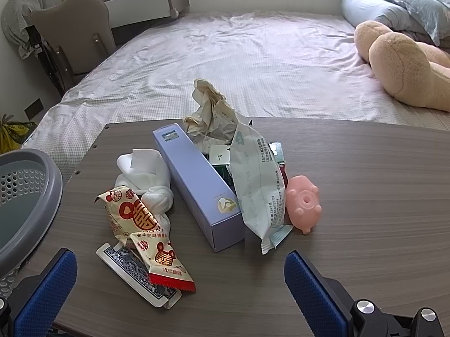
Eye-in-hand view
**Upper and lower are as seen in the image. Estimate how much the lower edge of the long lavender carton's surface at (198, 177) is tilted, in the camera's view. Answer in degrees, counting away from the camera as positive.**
-45

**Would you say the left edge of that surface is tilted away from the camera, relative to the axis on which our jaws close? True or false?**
true

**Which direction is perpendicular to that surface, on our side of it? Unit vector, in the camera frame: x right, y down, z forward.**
x=-0.05, y=-0.73, z=-0.68

